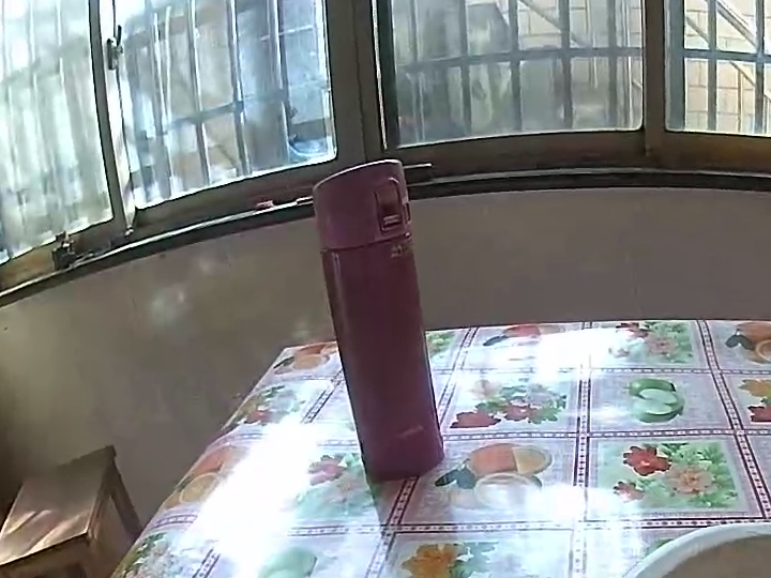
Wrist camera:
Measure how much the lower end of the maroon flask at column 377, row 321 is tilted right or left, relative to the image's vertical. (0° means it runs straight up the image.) 10° right
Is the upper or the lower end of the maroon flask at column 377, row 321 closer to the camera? The upper end
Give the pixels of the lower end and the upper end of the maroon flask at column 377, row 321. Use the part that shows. column 409, row 477 and column 353, row 166
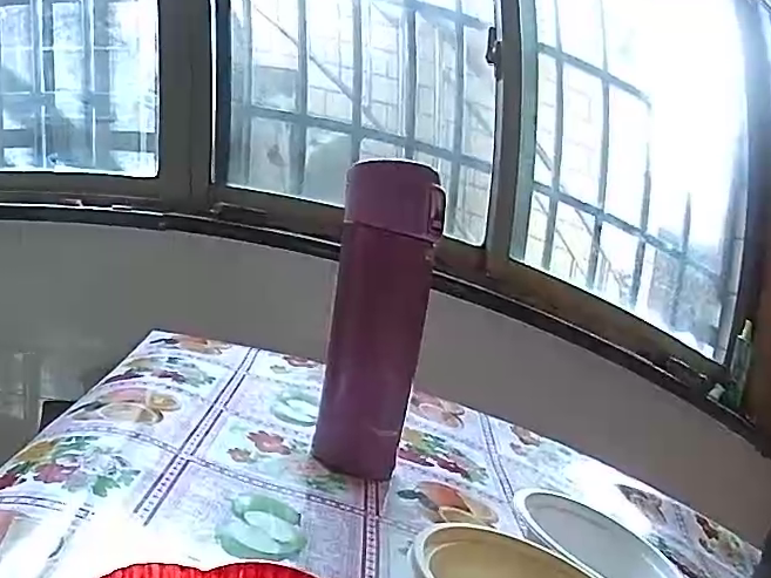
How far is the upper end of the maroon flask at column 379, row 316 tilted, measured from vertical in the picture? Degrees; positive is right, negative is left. 9
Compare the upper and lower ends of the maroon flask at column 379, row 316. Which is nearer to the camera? The upper end
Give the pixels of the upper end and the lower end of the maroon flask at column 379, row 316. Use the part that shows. column 397, row 157 and column 348, row 475
